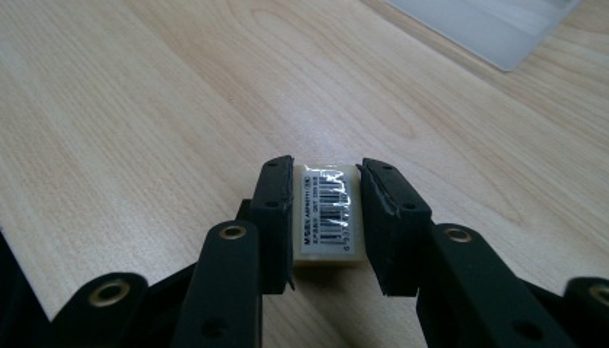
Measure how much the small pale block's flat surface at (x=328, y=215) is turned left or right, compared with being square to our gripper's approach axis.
2 degrees right.

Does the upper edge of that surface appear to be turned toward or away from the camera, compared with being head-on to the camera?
Away from the camera.

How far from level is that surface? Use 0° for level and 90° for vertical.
2 degrees.

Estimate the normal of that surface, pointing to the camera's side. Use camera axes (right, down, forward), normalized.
x=0.04, y=-0.45, z=-0.89

